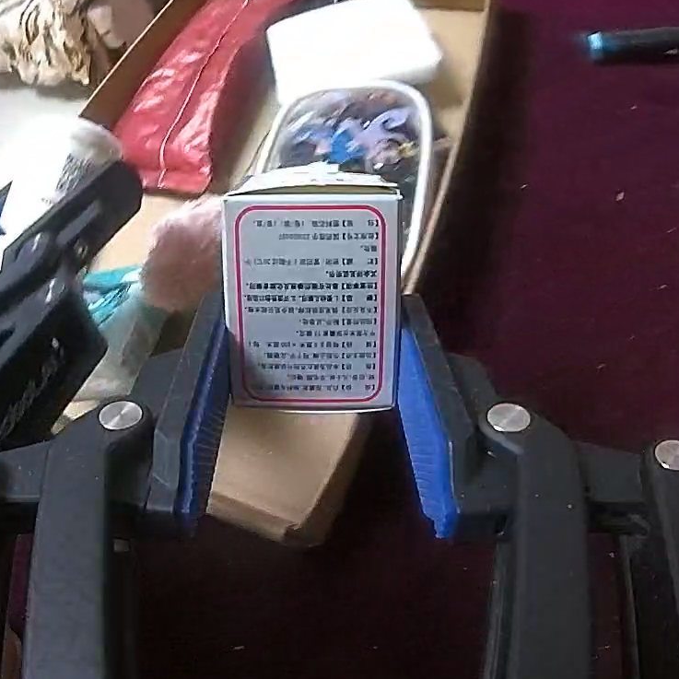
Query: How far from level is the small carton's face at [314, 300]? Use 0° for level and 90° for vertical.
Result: 46 degrees
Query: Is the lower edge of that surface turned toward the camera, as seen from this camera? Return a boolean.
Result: false
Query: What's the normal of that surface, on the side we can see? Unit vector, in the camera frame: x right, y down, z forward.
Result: x=0.01, y=0.33, z=-0.94
